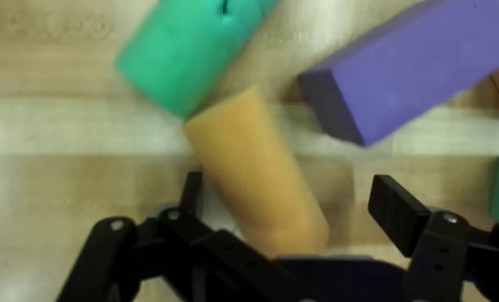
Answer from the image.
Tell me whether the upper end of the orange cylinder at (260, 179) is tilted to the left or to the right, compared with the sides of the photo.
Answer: Left.
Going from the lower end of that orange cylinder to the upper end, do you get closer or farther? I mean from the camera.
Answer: Closer.
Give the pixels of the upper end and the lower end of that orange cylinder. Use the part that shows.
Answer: (222, 101) and (301, 263)
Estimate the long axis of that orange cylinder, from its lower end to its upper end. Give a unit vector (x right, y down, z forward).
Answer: x=-0.42, y=-0.87, z=-0.27
